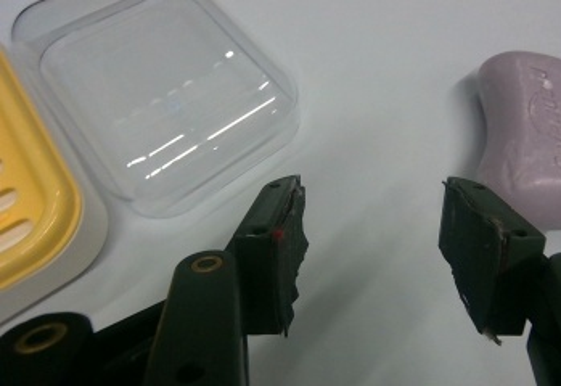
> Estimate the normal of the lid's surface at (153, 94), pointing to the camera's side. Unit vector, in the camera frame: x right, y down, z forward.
x=-0.09, y=-0.39, z=-0.91
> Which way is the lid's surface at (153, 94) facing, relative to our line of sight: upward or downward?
Up.
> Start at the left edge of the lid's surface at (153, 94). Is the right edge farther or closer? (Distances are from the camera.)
Closer.
